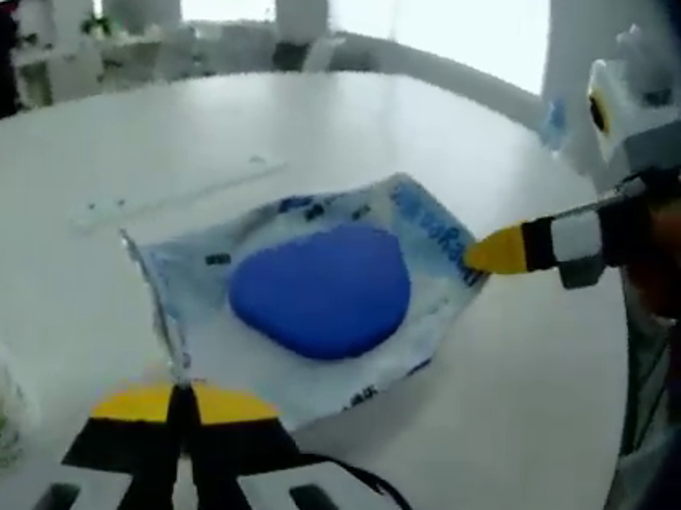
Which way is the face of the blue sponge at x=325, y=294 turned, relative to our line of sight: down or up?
up
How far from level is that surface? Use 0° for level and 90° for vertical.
7 degrees
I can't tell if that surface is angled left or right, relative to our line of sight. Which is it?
right
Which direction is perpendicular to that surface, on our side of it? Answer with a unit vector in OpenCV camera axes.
x=0.32, y=-0.69, z=-0.65
